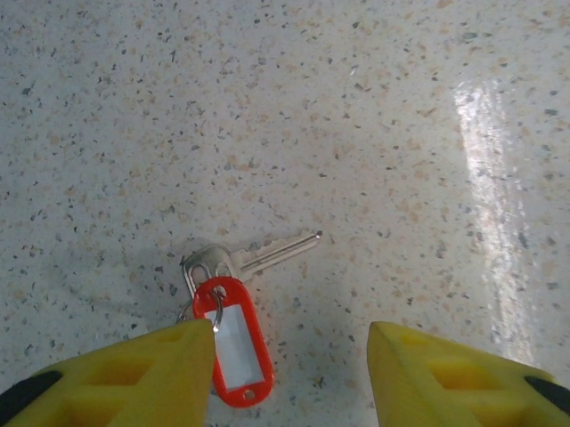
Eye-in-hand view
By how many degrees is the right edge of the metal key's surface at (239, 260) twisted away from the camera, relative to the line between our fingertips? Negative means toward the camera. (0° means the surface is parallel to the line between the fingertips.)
-5
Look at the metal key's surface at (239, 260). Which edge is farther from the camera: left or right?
The left edge
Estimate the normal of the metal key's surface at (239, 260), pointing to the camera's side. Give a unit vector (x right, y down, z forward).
x=-0.11, y=-0.11, z=-0.99
